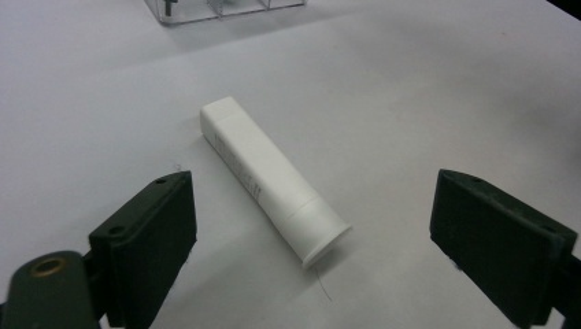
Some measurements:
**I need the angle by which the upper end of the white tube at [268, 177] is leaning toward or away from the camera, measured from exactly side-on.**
Away by 23°

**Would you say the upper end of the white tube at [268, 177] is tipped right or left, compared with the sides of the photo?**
Left

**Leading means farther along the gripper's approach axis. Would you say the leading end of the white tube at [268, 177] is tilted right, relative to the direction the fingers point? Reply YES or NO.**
NO

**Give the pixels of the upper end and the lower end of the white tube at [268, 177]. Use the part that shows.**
[208, 103] and [329, 249]

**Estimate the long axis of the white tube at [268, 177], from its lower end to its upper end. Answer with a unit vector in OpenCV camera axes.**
x=-0.62, y=-0.70, z=0.34

